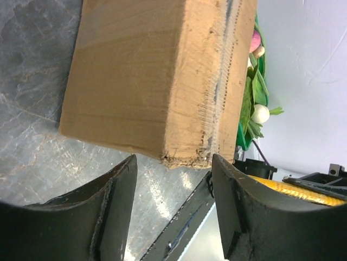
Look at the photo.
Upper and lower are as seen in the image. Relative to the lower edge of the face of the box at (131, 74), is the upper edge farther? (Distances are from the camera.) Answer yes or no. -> Yes.
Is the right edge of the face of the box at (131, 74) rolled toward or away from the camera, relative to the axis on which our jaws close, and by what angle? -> Toward by 37 degrees.
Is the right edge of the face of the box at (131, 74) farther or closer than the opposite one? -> Closer.
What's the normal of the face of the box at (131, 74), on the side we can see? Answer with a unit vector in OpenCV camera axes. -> x=-0.61, y=-0.11, z=-0.79
